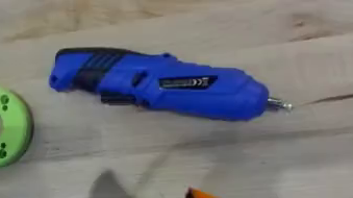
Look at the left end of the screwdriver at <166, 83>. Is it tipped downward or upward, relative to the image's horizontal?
Up.
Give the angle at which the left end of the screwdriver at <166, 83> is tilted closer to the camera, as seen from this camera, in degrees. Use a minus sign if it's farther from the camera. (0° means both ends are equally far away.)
-6
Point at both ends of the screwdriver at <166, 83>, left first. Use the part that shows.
<51, 61> and <292, 108>
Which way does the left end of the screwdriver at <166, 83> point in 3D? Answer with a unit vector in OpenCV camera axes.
(-0.97, -0.22, 0.06)
